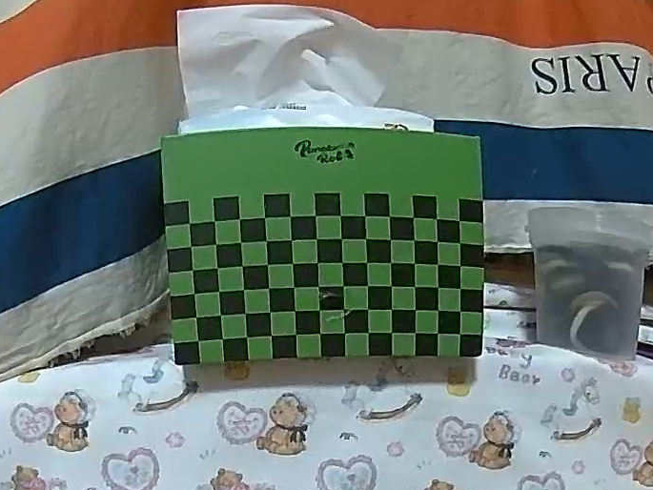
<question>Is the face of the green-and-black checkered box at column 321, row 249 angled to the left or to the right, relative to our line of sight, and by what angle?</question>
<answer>6° right</answer>
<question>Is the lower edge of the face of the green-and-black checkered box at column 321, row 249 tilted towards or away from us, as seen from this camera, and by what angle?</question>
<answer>2° towards</answer>
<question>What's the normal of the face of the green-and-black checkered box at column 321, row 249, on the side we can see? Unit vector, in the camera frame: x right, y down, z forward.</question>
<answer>x=0.11, y=-0.05, z=-0.99</answer>
